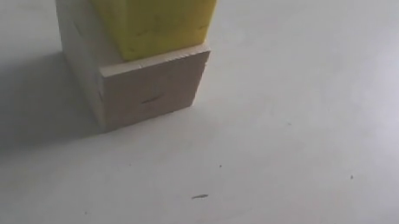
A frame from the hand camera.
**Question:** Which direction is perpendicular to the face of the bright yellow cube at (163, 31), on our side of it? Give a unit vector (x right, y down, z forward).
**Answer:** (0.42, 0.82, -0.40)

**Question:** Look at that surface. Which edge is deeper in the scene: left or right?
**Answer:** the right edge

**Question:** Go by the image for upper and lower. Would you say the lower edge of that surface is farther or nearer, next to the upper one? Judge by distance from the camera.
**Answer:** farther

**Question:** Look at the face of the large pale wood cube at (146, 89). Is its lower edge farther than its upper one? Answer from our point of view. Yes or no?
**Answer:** yes

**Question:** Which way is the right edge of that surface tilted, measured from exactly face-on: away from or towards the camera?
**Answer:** away from the camera

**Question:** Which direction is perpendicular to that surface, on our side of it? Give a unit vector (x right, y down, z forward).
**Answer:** (0.44, 0.82, -0.37)

